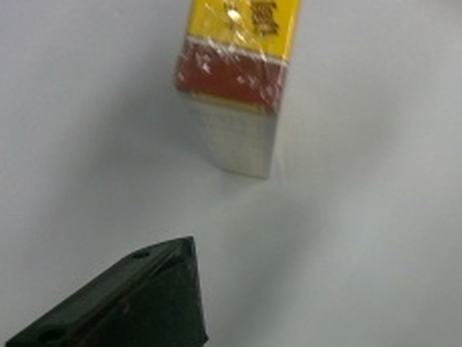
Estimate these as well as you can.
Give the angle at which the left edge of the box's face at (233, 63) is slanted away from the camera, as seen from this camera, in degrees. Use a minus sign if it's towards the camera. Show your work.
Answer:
Normal (right, down, forward): x=-0.05, y=-0.08, z=-1.00
Result: 2
